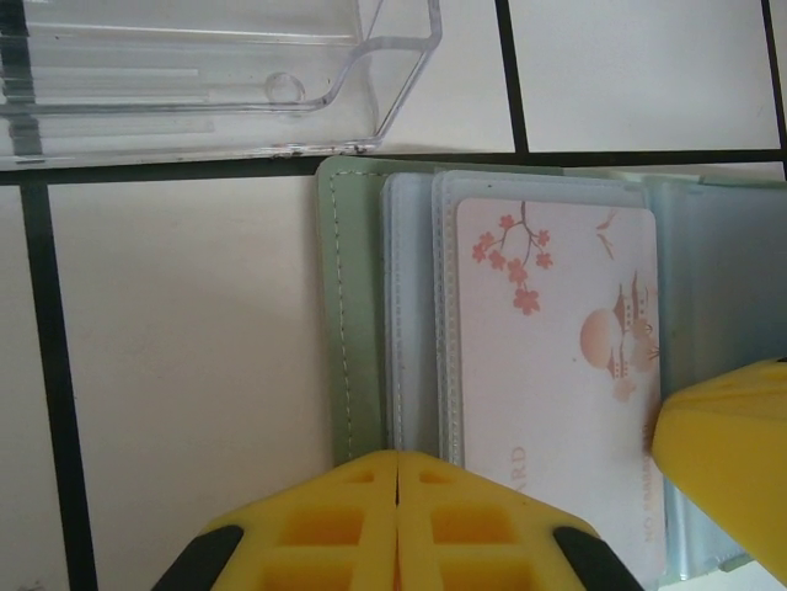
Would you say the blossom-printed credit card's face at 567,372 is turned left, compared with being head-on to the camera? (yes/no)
No.

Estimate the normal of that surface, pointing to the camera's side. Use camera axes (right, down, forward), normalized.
x=0.38, y=-0.01, z=-0.93

